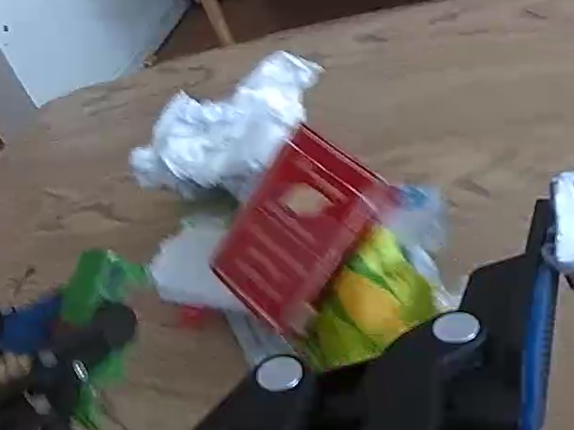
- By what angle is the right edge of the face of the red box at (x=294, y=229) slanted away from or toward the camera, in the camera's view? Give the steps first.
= Normal (right, down, forward): (-0.48, -0.28, -0.83)
Result: 29 degrees toward.
